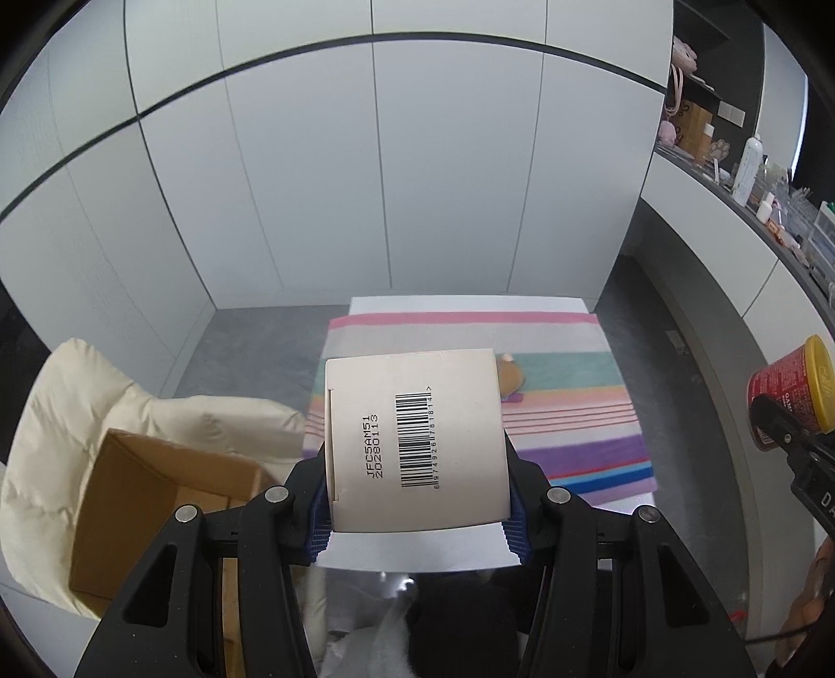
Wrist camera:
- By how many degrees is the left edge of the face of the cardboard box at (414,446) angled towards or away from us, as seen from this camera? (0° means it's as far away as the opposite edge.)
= Away from us by 3 deg
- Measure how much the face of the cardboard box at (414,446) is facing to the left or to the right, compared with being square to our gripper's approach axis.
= To the left by 4 deg
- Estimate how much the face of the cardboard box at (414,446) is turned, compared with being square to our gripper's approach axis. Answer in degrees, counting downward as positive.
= -32
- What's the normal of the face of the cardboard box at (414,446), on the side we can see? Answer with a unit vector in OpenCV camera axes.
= (-0.04, -0.32, -0.95)
